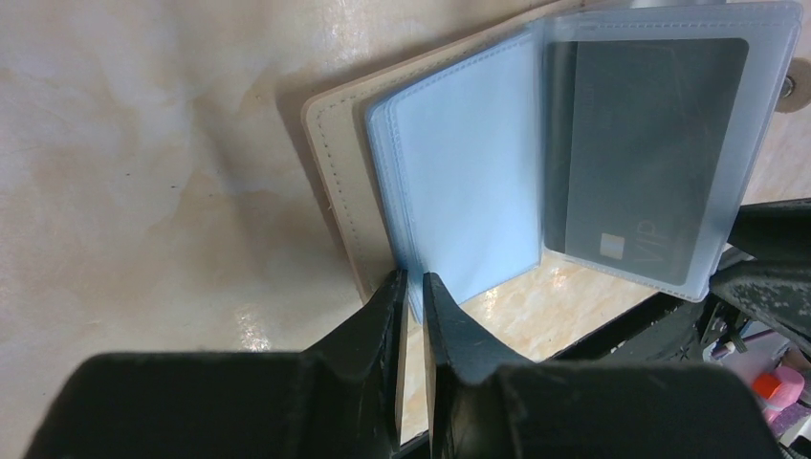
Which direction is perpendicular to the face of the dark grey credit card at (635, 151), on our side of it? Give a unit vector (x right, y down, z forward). (-0.55, 0.51, -0.66)
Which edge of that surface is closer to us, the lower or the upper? upper
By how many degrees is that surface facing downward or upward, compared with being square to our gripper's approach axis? up by 12°
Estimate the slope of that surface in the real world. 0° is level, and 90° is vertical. 64°
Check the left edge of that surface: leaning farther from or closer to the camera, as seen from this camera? farther
